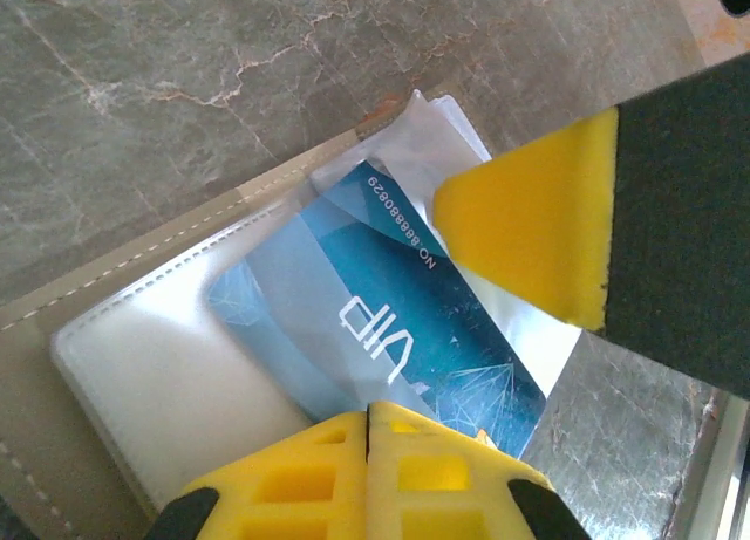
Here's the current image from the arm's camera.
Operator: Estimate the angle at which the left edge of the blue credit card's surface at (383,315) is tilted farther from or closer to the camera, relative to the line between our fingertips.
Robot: closer by 31°
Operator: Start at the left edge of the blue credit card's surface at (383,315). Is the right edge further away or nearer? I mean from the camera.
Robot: further away
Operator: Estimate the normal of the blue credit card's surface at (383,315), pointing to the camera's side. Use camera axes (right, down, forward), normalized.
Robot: x=0.50, y=-0.16, z=-0.85
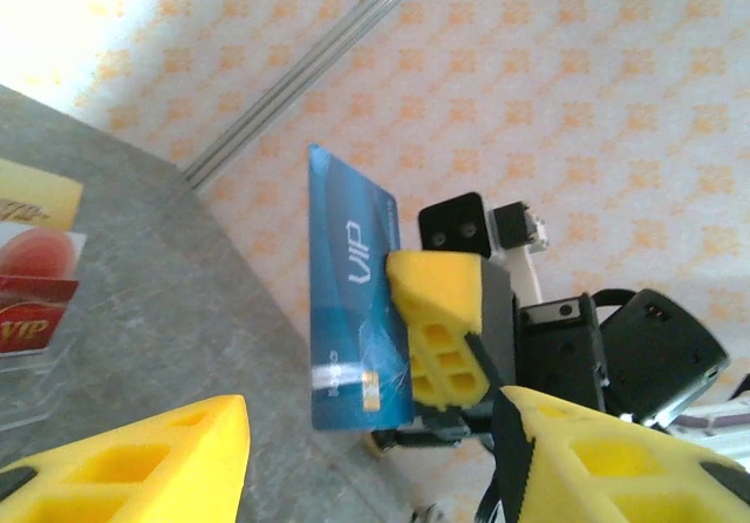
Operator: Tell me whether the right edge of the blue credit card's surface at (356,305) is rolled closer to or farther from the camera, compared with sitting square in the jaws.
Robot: farther
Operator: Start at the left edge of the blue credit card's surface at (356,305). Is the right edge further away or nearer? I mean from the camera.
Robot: further away
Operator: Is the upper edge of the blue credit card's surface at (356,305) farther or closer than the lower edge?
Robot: farther
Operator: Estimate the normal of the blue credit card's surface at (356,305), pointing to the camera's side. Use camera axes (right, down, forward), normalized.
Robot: x=0.81, y=-0.22, z=-0.54
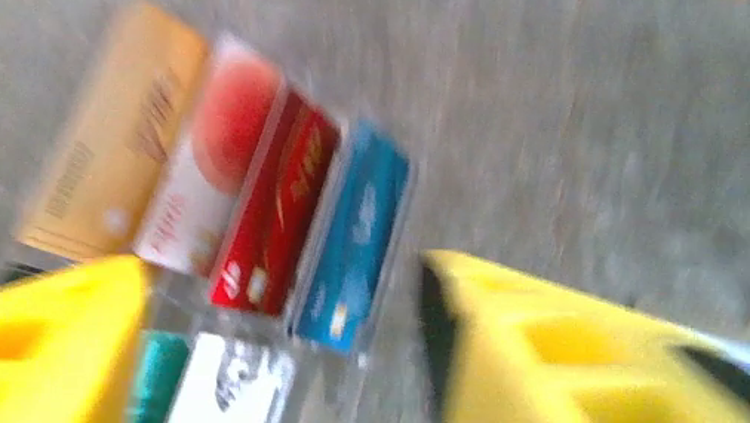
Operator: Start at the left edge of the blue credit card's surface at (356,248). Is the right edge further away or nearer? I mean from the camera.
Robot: further away
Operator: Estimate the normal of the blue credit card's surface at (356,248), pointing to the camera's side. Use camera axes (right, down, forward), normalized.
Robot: x=0.83, y=0.20, z=-0.52
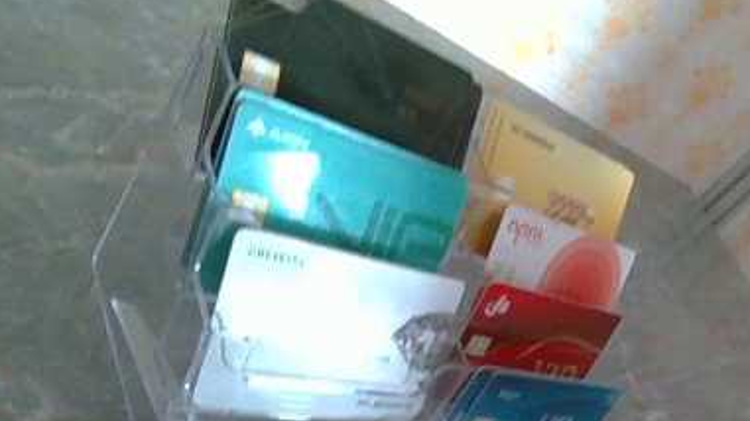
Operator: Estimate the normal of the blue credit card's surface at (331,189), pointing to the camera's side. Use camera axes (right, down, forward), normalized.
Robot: x=0.50, y=0.27, z=-0.82
